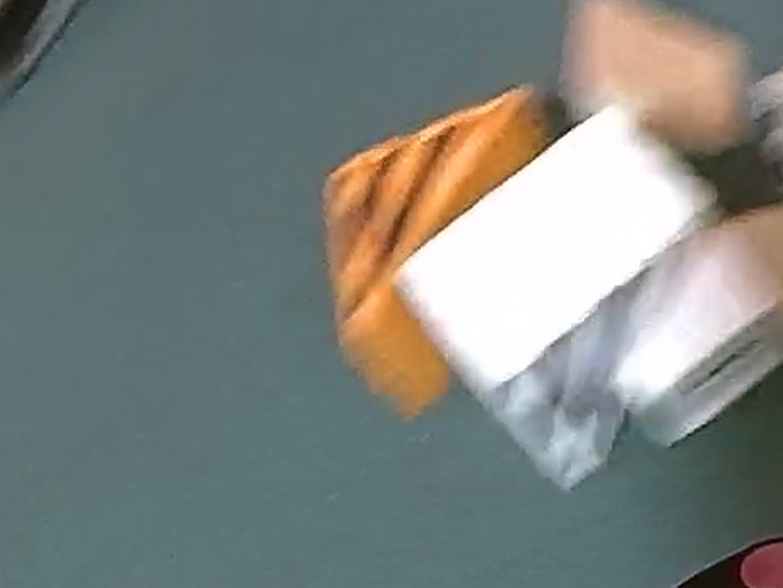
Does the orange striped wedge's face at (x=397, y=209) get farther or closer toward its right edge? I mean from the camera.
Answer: closer
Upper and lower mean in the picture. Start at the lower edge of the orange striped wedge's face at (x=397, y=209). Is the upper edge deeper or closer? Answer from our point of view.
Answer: deeper
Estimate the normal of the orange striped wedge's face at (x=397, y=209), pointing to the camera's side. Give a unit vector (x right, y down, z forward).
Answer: [-0.43, -0.52, -0.74]
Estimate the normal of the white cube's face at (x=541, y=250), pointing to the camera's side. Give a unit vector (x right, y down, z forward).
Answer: [-0.45, -0.44, -0.78]
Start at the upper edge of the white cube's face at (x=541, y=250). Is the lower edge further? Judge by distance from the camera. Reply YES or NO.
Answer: NO
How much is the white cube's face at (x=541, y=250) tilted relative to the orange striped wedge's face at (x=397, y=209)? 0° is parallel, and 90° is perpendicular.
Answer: 5 degrees
